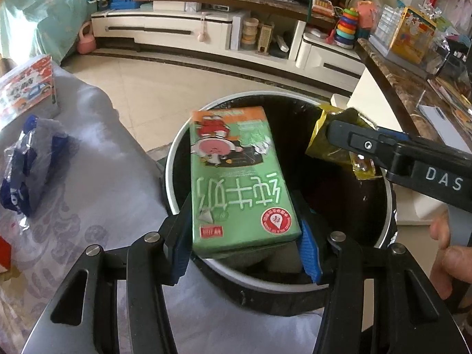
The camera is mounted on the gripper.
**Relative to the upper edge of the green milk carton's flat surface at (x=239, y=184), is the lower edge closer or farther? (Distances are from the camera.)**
Closer

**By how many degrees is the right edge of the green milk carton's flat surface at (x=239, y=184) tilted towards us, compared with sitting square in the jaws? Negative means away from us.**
-4

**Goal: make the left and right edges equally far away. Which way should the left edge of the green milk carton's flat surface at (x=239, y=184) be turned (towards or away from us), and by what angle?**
Turn it away from us by 3°

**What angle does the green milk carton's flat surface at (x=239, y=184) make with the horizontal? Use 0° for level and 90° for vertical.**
6°

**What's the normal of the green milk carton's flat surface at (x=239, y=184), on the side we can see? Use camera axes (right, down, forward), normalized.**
x=0.04, y=-0.47, z=-0.88

